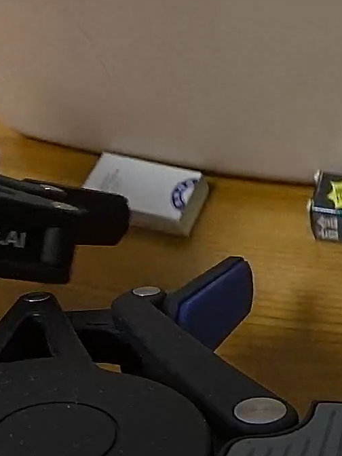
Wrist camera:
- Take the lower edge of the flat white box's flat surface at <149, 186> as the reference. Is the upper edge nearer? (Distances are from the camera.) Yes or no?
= no
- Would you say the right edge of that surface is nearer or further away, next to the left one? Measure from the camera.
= nearer
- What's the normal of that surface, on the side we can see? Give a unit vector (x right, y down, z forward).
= (-0.24, -0.58, -0.78)
